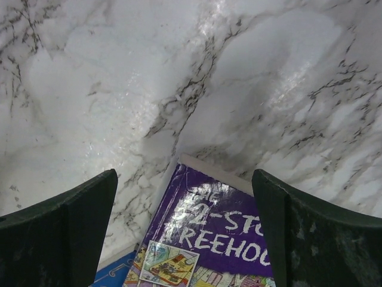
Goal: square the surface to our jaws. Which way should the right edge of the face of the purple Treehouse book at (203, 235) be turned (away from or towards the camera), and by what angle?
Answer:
Turn it 4 degrees away from the camera.
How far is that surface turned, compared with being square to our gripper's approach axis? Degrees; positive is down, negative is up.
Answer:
-34
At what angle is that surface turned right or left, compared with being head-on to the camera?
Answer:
3 degrees left.
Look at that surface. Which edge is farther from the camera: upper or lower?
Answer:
Lower.
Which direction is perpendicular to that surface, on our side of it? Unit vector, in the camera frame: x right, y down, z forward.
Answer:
(-0.09, 0.26, -0.96)
